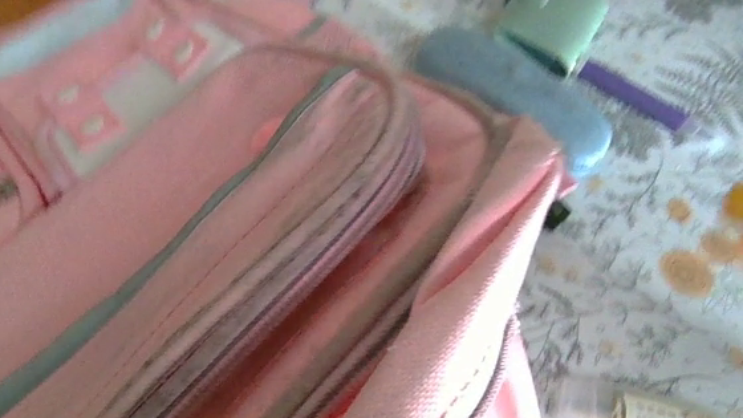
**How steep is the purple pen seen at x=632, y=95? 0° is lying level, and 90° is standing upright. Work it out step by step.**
Ends: right x=685, y=126; left x=582, y=66
Axis, left to right (right, down, forward): (0.83, 0.54, -0.16)
Up: (0.19, -0.57, -0.80)
Result: 1°.

